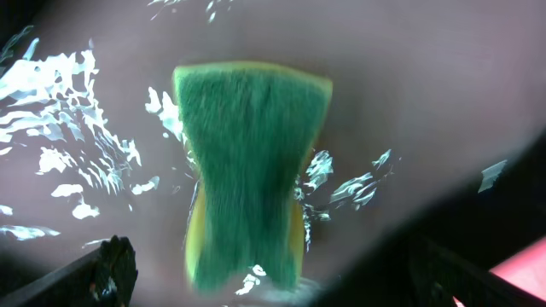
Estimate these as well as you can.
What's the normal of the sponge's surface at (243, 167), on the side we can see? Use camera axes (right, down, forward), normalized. [0.09, 0.36, -0.93]
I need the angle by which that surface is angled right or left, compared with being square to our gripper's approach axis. Right by 6 degrees
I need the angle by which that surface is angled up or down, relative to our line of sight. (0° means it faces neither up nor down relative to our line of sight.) Down by 24 degrees
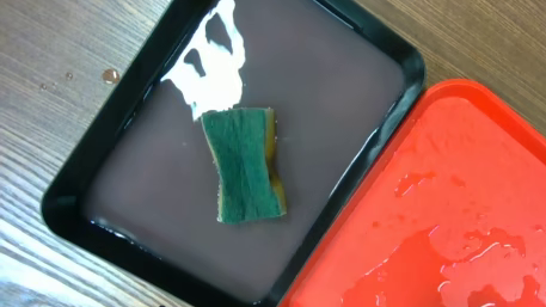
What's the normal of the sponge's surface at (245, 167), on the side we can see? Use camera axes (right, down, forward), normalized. [-0.08, 0.02, -1.00]
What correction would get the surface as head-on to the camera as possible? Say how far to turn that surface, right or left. Turn it right by 9 degrees
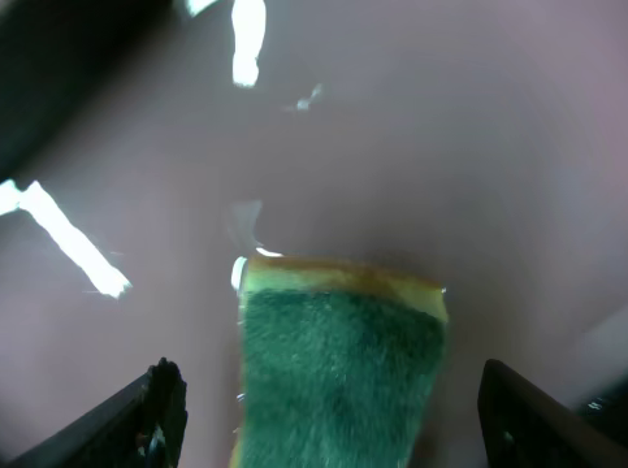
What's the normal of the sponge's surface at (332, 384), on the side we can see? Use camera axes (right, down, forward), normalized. [-0.09, 0.16, -0.98]
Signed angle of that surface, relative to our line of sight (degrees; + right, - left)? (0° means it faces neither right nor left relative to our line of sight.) -3
